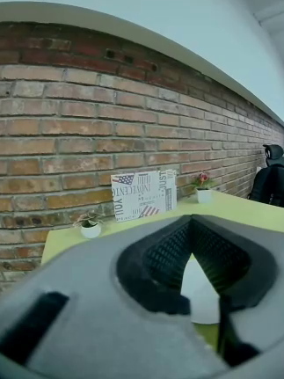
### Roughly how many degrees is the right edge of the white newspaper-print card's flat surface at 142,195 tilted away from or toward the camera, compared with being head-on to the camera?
19° away

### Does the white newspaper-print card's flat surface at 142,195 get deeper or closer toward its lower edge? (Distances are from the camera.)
deeper

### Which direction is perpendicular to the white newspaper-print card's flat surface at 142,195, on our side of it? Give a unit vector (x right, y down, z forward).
x=0.30, y=0.28, z=-0.91

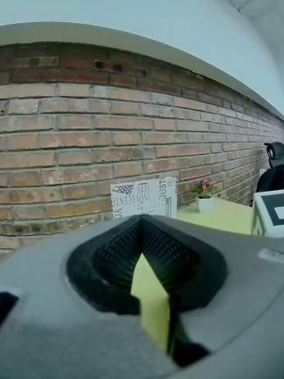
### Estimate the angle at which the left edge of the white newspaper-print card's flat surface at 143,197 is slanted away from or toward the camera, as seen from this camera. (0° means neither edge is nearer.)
22° toward

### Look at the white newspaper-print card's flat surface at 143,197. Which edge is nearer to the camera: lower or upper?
upper

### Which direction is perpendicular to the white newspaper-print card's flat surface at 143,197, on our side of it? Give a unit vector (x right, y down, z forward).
x=0.35, y=0.24, z=-0.90

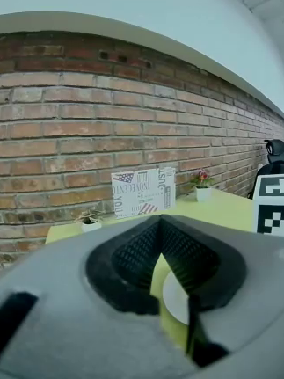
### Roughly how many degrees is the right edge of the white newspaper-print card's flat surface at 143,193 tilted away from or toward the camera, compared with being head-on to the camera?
20° away

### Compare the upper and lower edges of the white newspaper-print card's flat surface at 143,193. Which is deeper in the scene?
lower

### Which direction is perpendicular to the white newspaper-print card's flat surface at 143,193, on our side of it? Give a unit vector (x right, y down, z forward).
x=0.32, y=0.30, z=-0.90

